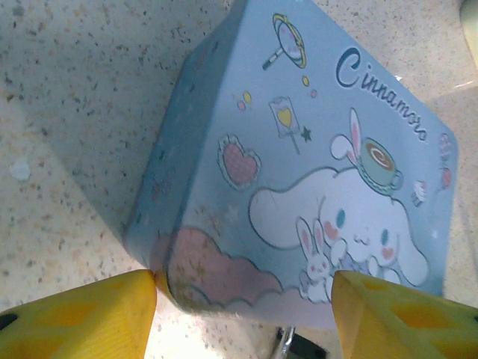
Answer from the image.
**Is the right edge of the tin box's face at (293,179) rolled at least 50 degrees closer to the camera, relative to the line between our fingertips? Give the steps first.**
Normal (right, down, forward): [0.52, -0.05, -0.85]
Line between the fingertips: [1.00, 0.00, -0.02]
Result: no

